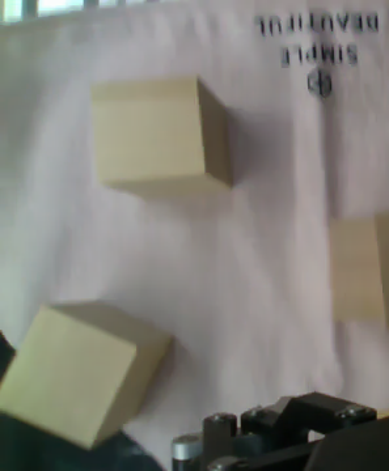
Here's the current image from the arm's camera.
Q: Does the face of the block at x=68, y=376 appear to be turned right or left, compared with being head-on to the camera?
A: Left
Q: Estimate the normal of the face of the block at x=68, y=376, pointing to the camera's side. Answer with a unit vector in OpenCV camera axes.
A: (-0.32, -0.07, -0.95)
